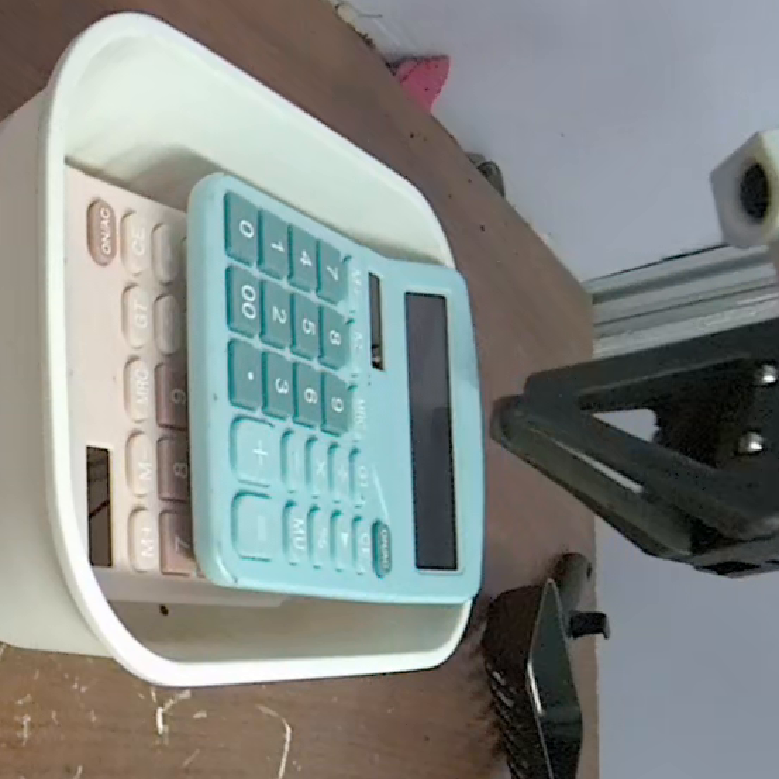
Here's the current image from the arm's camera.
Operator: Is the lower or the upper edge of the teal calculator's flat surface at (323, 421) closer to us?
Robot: lower
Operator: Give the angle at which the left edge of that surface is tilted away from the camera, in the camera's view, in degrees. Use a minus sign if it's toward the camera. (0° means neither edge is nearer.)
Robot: -59
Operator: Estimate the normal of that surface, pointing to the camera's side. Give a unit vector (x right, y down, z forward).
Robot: [0.87, -0.15, -0.46]
